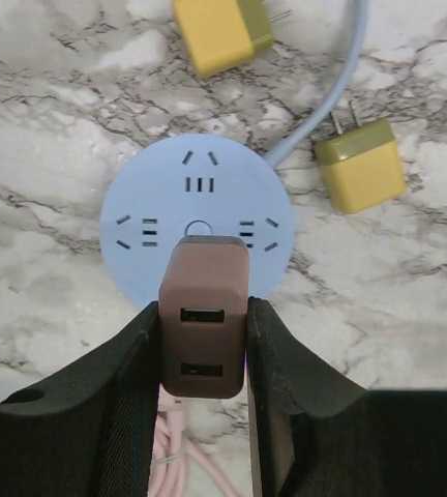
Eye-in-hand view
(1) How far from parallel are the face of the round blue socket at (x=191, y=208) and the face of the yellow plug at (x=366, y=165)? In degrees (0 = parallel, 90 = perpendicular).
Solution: 3 degrees
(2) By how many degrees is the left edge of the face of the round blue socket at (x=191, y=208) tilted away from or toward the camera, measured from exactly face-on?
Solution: toward the camera by 3 degrees
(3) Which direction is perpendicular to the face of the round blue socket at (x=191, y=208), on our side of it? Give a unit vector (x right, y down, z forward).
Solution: (0.12, 0.16, -0.98)
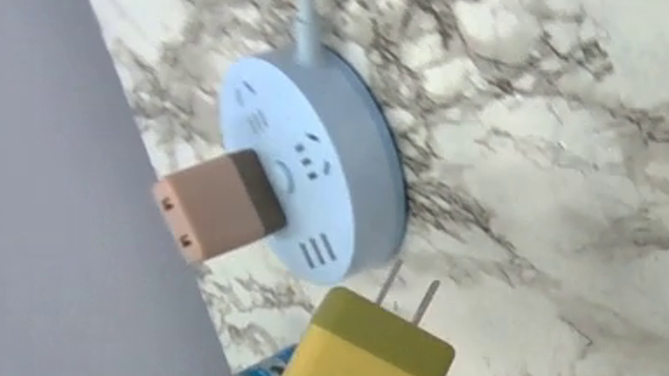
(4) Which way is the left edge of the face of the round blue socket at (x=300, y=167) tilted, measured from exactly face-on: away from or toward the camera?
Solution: away from the camera
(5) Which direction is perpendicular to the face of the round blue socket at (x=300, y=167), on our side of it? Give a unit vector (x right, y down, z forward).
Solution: (-0.81, 0.32, -0.49)
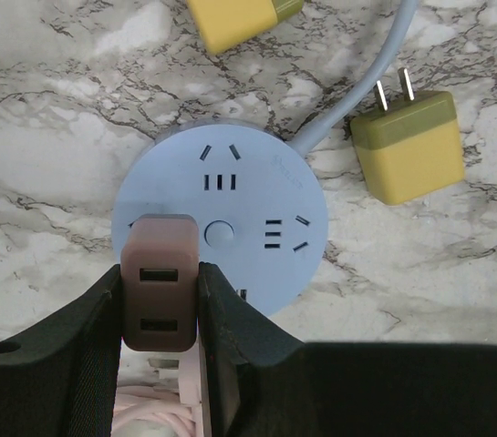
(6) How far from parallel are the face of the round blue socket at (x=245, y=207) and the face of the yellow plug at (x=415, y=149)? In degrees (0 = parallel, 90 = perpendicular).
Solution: 3 degrees
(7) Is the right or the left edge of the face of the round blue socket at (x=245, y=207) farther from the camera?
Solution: the right edge
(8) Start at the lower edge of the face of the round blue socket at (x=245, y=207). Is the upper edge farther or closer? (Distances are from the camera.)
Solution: closer
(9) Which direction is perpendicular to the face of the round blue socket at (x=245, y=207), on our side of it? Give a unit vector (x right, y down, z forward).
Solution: (0.16, 0.30, -0.94)
